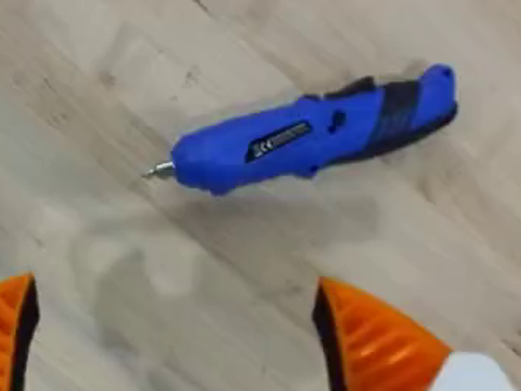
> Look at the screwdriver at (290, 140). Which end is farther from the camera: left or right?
The right end.
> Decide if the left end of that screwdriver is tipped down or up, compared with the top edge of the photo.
Down.
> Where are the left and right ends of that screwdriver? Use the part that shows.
(144, 177) and (458, 99)
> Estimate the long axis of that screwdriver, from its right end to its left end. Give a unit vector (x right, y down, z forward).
[-0.95, 0.23, -0.20]
